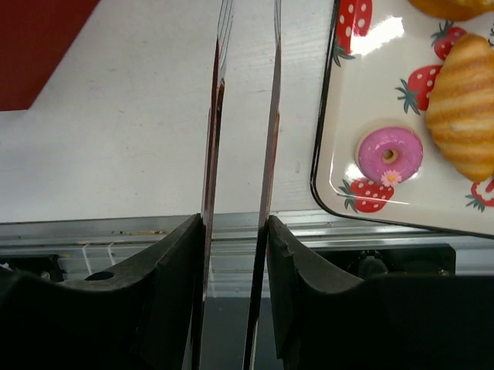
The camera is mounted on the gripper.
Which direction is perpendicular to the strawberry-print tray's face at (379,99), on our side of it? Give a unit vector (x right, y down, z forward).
(-0.20, 0.26, -0.95)
